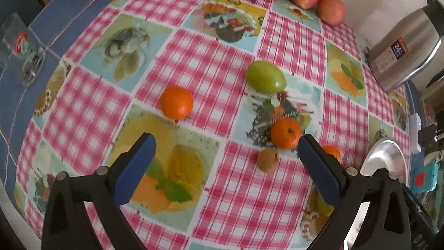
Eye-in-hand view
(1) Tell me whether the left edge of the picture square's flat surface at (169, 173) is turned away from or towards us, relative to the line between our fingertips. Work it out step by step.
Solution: Normal (right, down, forward): [0.16, -0.23, -0.96]
Line between the fingertips: [1.00, 0.01, -0.01]
Result: Towards us
